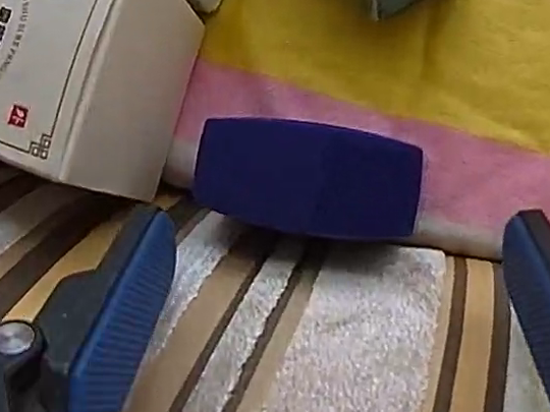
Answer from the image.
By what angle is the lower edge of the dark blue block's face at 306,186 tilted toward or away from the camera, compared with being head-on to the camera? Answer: away by 3°
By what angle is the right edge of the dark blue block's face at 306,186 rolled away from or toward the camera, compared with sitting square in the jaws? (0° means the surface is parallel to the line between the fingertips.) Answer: toward by 6°
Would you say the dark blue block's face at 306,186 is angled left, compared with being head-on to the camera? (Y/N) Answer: Y
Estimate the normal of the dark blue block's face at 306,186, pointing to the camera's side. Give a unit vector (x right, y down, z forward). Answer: (-0.21, 0.08, -0.97)
